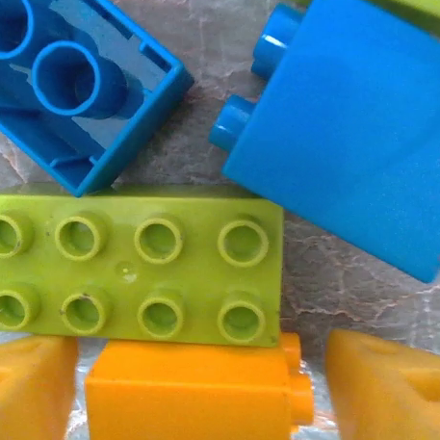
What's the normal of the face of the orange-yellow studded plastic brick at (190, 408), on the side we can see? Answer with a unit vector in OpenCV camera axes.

[-0.06, 0.18, -0.98]

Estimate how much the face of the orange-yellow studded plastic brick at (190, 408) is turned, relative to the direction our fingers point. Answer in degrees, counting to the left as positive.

6

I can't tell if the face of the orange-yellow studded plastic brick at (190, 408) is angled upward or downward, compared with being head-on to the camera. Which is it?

down

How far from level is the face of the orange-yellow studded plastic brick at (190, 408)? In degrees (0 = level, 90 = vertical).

3°

